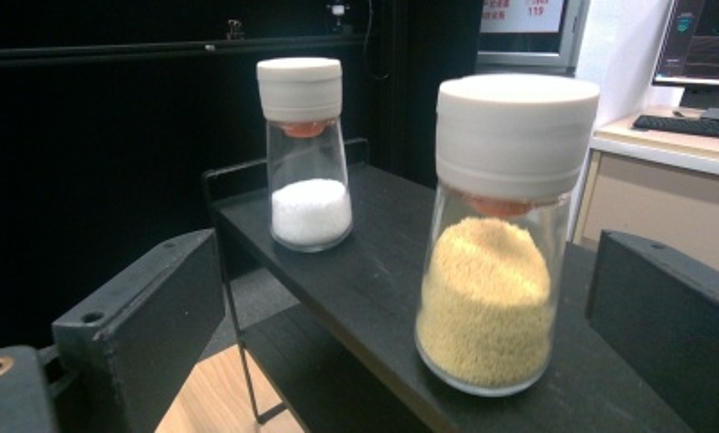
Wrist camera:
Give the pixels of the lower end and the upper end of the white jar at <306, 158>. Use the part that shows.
<315, 252> and <298, 58>
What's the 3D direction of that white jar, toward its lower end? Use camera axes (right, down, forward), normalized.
[0.03, 0.92, 0.40]
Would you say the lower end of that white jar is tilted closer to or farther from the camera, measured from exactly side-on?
farther from the camera
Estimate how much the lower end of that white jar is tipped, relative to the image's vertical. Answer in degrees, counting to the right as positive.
5
